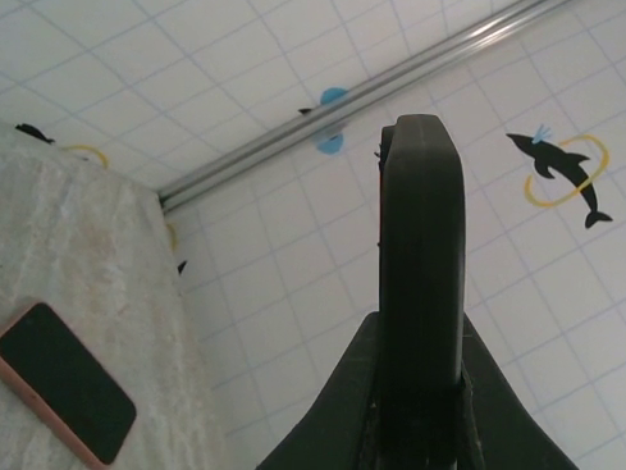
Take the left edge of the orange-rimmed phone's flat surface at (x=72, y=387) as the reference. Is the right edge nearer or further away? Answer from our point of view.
further away
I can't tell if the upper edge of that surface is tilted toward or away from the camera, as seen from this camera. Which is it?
away
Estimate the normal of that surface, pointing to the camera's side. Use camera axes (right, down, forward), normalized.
x=0.87, y=-0.44, z=-0.24
